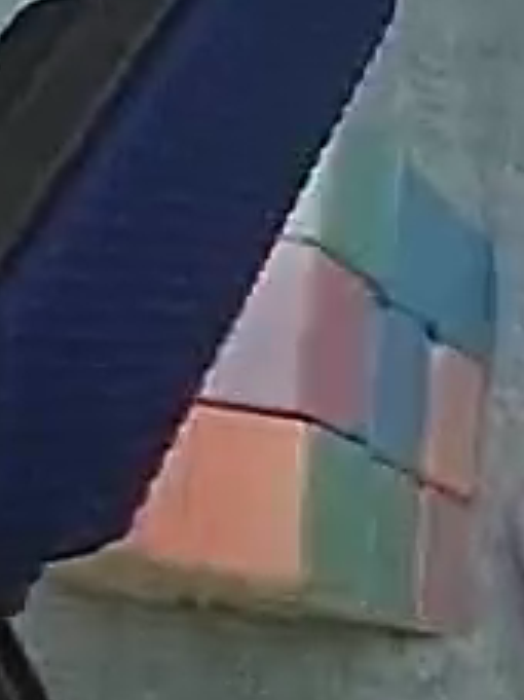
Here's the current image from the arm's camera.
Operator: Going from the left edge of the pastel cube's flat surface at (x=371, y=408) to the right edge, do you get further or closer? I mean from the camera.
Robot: Further.
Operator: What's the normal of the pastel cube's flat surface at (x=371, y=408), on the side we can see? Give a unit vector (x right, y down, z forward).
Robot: x=0.90, y=0.06, z=-0.44
